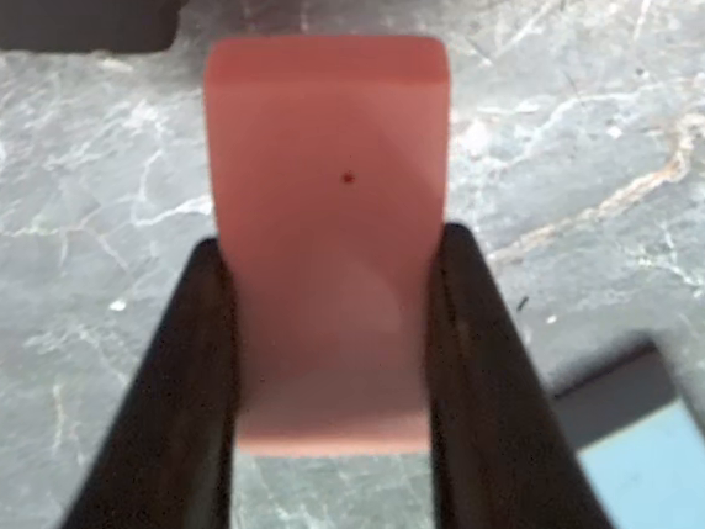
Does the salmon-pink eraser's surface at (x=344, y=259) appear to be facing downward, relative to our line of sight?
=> Yes.
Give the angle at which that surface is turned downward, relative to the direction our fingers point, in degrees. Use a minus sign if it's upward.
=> -16
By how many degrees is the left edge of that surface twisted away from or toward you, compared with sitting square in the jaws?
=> 0°.
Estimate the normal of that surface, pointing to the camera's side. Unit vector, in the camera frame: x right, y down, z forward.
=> [0.02, 0.62, -0.78]
